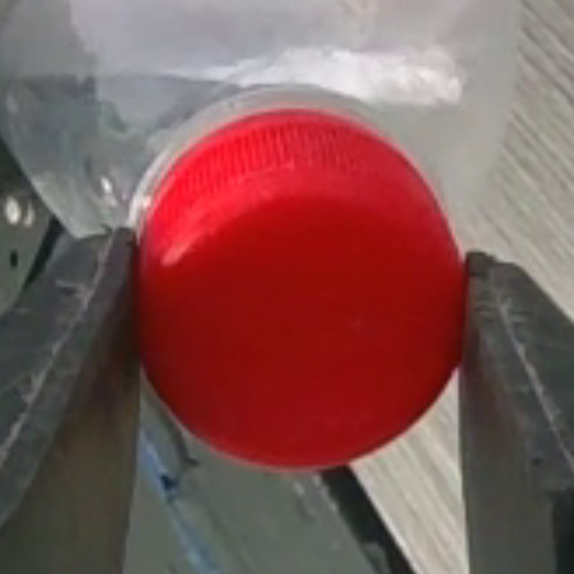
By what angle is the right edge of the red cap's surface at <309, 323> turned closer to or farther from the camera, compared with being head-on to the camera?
2° farther.
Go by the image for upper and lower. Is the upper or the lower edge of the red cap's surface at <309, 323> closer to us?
Upper.
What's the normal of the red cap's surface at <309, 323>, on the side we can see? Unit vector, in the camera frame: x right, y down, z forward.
[0.02, 0.39, -0.92]
